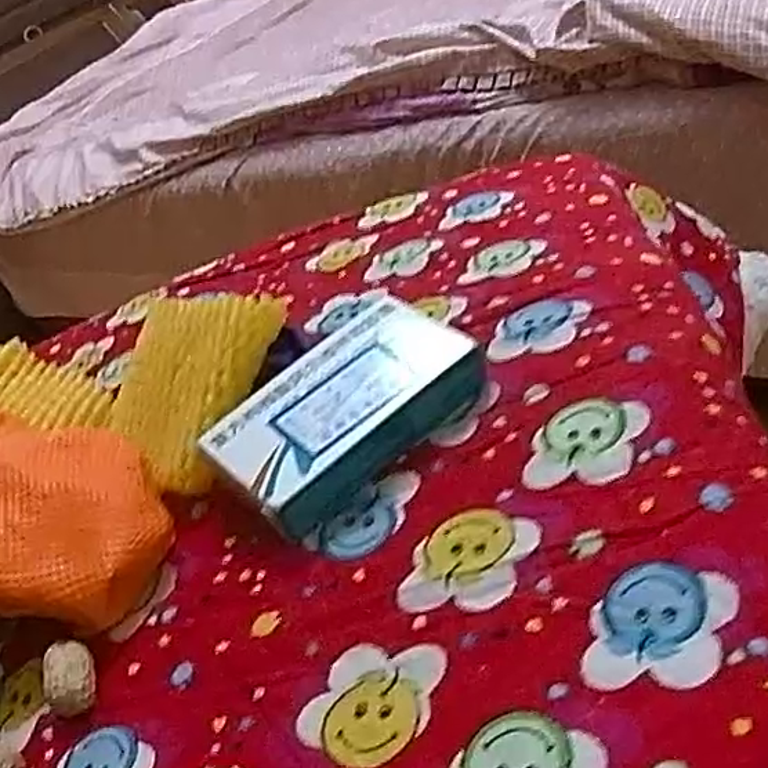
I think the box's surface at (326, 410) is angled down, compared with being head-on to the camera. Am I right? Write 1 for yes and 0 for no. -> 0
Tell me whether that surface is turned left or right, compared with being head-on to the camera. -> Left.
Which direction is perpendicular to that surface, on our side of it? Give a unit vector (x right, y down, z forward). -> x=-0.24, y=-0.71, z=-0.67
